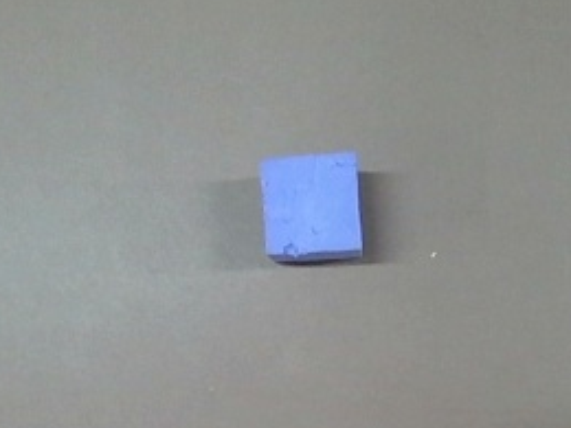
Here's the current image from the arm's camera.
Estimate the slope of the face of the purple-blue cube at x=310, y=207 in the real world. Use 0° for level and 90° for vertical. 0°.
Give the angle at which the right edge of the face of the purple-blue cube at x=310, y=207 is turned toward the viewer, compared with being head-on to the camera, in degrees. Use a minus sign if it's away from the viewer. 3
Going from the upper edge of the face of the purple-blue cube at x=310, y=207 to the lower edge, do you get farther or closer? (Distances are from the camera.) Closer.
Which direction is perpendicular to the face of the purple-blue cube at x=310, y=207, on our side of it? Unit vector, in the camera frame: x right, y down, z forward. [-0.08, -0.14, -0.99]
